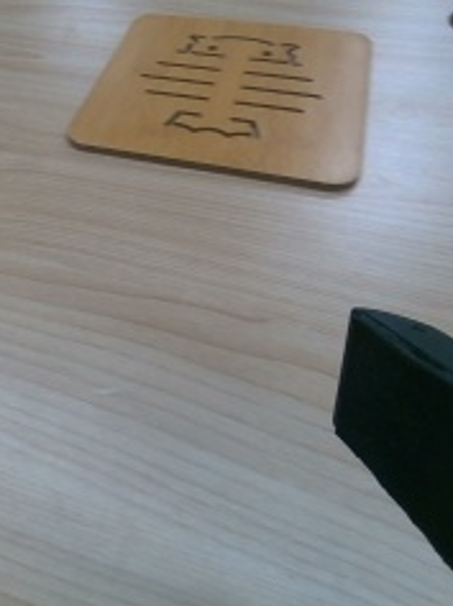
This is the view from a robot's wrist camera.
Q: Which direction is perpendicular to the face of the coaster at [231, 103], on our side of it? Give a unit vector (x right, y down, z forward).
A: [0.12, -0.62, -0.77]
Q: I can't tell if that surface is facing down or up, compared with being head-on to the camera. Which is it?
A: Up
